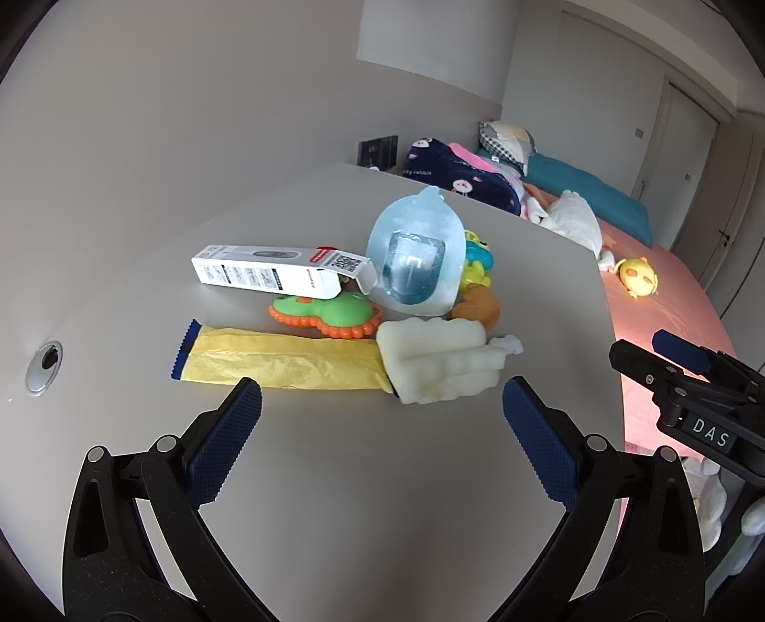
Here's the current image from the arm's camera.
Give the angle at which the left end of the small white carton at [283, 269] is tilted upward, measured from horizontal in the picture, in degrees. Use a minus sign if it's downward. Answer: 2
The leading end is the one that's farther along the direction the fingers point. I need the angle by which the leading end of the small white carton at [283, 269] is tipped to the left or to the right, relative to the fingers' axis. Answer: 72° to the left
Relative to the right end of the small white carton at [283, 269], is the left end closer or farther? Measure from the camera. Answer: farther
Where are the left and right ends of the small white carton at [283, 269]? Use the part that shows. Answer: [191, 268] and [377, 273]
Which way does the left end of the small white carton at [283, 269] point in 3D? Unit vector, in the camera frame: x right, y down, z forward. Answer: [-0.95, -0.09, 0.30]
